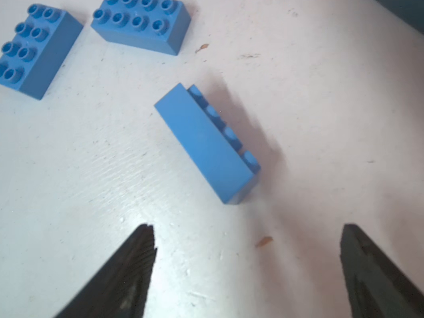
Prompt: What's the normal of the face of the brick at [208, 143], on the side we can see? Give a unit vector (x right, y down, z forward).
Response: [-0.24, -0.14, -0.96]

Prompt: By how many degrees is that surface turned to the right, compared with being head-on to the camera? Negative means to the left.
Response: -15

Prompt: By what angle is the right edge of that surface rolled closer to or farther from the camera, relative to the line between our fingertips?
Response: 8° closer to the camera

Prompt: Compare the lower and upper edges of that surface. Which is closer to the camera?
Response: The lower edge

